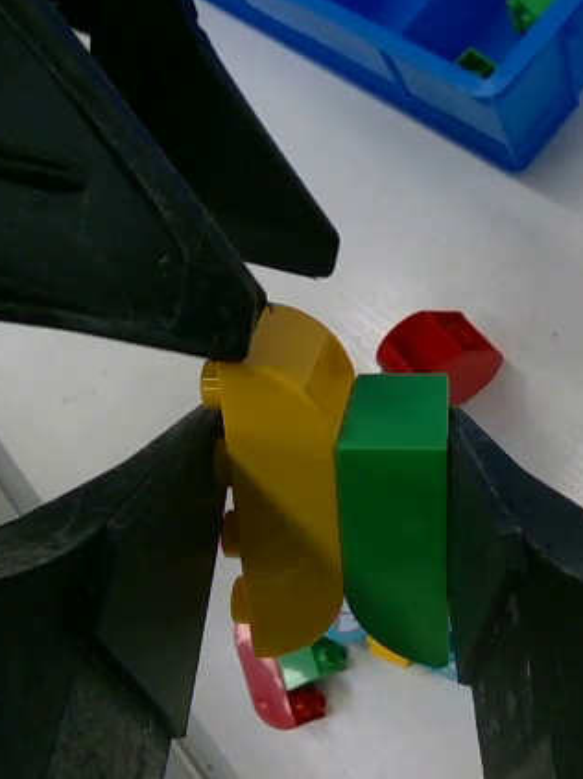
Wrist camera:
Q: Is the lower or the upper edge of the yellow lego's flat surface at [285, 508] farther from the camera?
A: the lower edge
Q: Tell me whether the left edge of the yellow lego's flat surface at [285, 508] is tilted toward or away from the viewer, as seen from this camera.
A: away from the viewer
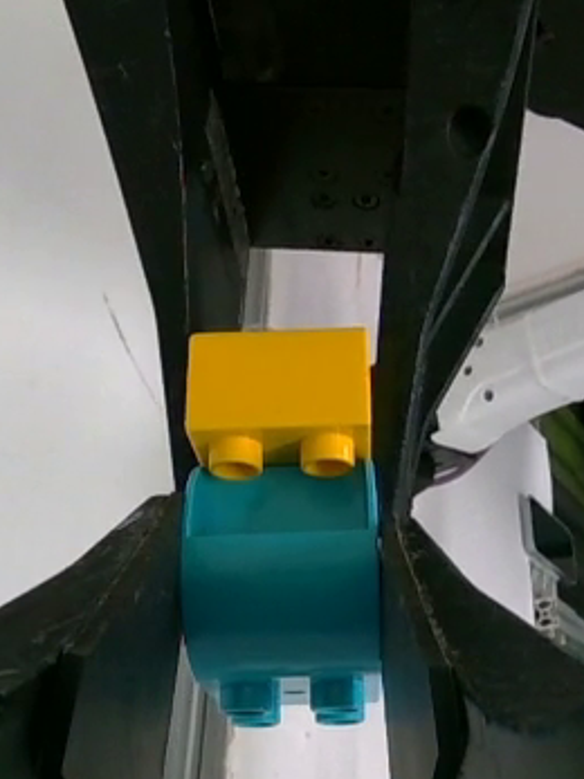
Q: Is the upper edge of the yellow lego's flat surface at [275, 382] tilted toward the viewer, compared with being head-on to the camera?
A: nope
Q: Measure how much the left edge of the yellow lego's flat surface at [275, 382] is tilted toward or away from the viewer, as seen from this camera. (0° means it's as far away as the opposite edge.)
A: 4 deg away from the viewer
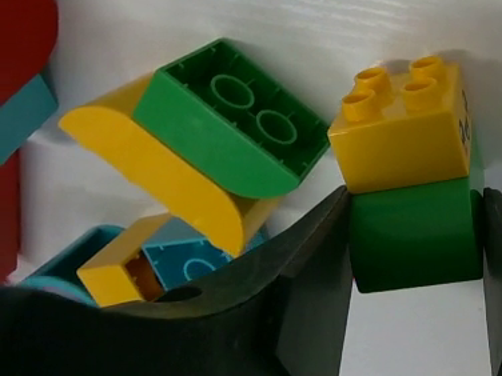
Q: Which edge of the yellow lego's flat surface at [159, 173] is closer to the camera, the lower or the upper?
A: the upper edge
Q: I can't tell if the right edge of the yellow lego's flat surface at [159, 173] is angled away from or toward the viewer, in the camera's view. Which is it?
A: toward the viewer
